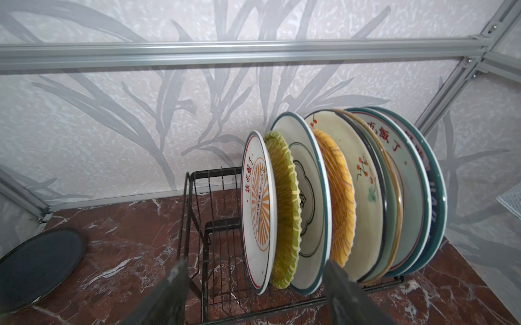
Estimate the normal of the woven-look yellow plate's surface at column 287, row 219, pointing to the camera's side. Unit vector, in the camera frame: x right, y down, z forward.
[-0.98, -0.01, -0.22]
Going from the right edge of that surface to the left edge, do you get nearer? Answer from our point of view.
no
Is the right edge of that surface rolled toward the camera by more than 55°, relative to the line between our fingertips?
yes
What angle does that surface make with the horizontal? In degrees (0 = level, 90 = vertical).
83°
